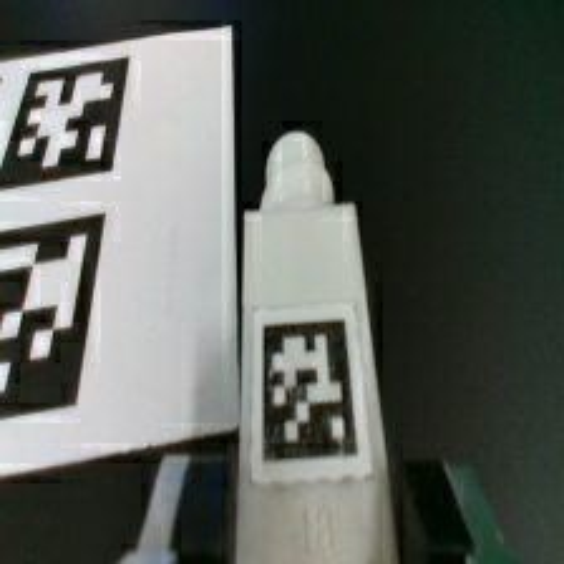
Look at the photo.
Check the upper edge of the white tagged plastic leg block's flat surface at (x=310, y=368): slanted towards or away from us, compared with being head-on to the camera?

away from us

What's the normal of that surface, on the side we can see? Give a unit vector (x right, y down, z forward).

[-0.03, -0.63, -0.77]

